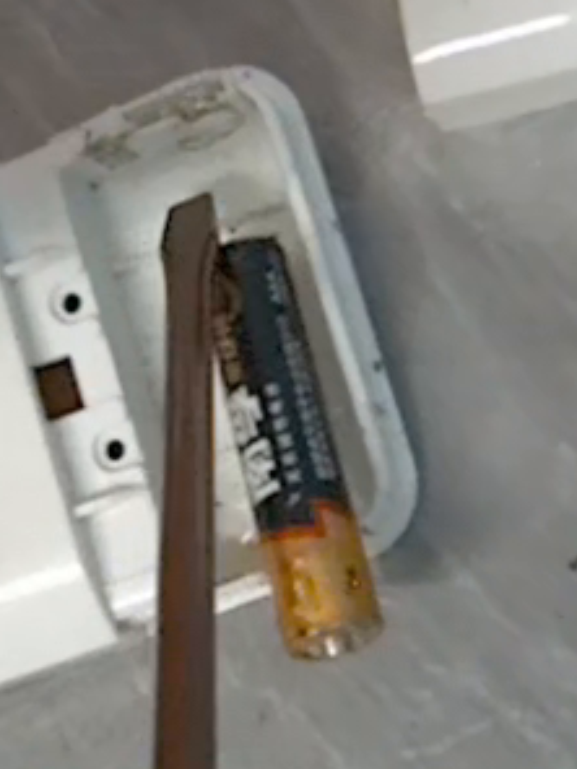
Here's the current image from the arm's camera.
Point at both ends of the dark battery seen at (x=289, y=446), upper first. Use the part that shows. (x=240, y=237) and (x=338, y=656)
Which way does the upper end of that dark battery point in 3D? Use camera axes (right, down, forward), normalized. [-0.23, -0.89, 0.39]
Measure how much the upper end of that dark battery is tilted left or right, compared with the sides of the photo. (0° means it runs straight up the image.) 13 deg left
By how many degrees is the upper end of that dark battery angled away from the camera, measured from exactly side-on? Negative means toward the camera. 21
